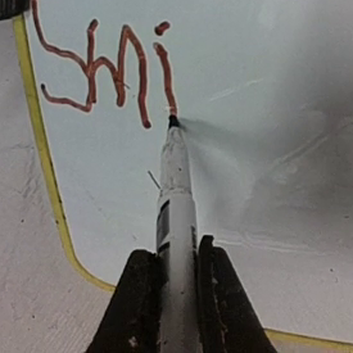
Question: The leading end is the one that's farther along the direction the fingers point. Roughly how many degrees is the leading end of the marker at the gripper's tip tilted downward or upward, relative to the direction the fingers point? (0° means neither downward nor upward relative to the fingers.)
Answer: 8° downward

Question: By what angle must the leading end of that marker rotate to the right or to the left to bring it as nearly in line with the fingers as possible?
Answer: turn it 1° to the right

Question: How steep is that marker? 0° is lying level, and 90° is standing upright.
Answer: 35°

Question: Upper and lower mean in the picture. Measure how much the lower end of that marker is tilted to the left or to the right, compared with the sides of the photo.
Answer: 2° to the right

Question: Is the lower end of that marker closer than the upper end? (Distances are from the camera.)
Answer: yep

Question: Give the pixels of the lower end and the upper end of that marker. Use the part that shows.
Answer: column 181, row 352 and column 173, row 116

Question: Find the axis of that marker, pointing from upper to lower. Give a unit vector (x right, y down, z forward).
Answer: [0.02, 0.57, -0.82]

